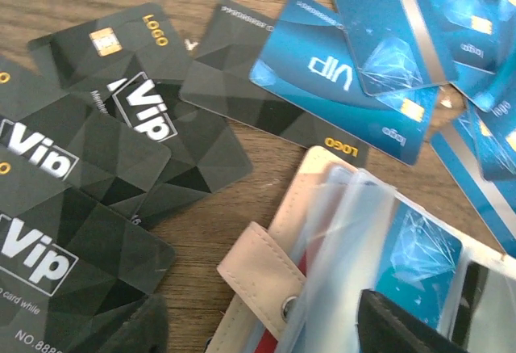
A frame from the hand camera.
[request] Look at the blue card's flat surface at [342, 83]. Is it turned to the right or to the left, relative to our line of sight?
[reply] to the right
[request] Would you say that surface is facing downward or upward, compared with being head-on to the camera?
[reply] upward
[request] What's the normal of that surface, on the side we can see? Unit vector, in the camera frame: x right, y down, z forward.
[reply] x=0.18, y=-0.24, z=-0.95
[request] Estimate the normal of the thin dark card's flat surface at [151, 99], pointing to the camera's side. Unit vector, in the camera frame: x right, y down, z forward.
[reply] x=0.18, y=-0.23, z=-0.95
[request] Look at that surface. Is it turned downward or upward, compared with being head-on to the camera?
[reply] upward
